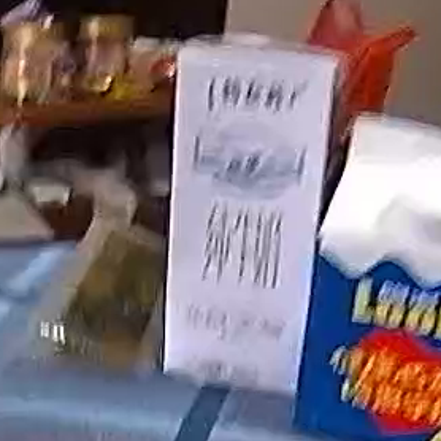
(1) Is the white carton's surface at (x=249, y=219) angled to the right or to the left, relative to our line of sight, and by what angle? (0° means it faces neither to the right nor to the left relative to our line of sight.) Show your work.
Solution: Normal (right, down, forward): [-0.21, 0.24, -0.95]
Result: 11° left
